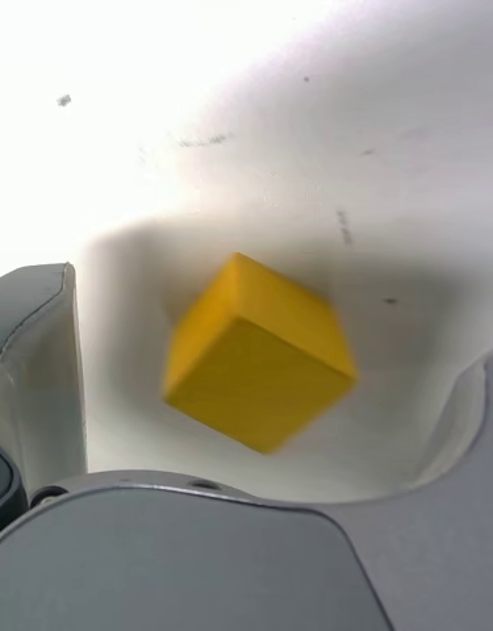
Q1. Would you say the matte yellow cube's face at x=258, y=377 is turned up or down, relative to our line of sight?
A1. Down

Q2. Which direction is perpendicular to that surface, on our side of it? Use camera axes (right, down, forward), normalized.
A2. (0.04, 0.55, -0.83)

